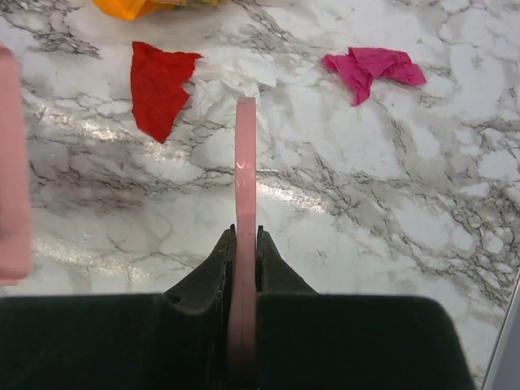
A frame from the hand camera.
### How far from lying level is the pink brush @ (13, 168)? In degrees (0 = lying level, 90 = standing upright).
7 degrees

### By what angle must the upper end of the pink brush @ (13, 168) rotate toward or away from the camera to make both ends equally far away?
turn it 5 degrees away from the camera

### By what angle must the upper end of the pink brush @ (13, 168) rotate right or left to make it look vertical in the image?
turn it 1 degree right

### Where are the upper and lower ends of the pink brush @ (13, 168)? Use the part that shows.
(10, 46) and (16, 284)

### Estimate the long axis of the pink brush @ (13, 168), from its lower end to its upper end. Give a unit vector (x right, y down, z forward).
[0.08, -0.99, -0.12]

